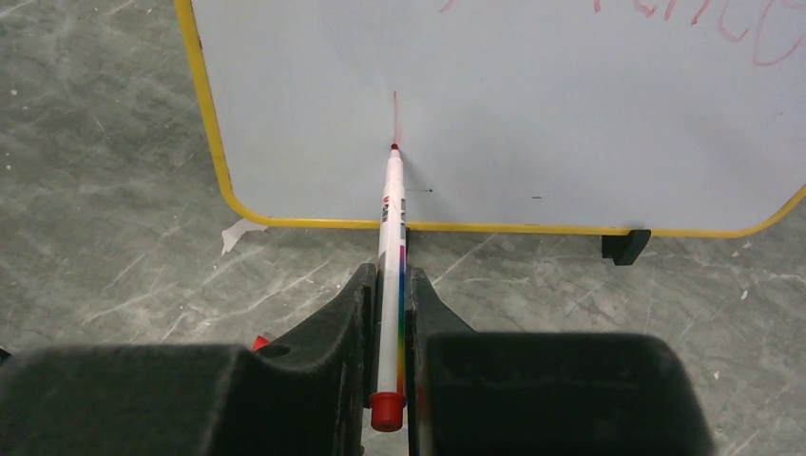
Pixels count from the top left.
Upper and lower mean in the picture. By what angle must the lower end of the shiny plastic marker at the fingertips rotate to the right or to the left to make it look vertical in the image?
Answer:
Turn it right by 1°
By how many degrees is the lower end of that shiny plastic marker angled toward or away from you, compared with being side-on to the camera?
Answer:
Toward by 48°
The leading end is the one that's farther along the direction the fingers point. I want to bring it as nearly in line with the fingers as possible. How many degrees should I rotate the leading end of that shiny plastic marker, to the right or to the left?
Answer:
Turn it right by 1°
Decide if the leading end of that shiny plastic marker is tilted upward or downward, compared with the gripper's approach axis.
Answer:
Down
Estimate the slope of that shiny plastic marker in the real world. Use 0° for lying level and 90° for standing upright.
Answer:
41°
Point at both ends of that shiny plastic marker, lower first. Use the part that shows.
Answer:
<388, 431> and <395, 143>
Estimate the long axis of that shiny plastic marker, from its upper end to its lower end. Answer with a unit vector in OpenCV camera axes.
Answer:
x=0.00, y=0.66, z=-0.76
